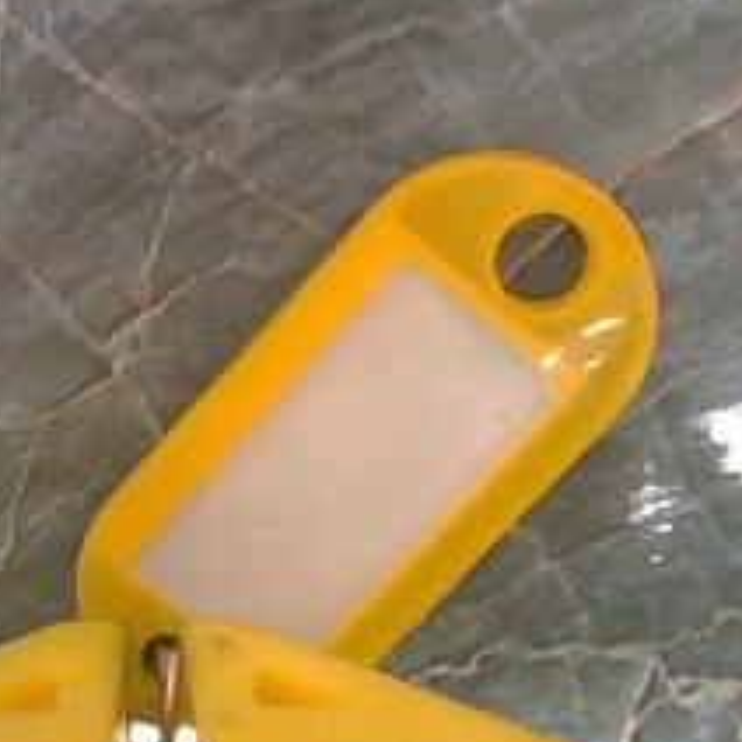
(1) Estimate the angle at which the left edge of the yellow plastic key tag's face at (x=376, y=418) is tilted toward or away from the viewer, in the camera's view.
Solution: Toward by 6°.
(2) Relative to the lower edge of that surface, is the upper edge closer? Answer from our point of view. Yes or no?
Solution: Yes.
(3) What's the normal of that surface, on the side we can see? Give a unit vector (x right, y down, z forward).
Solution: x=0.09, y=0.30, z=-0.95
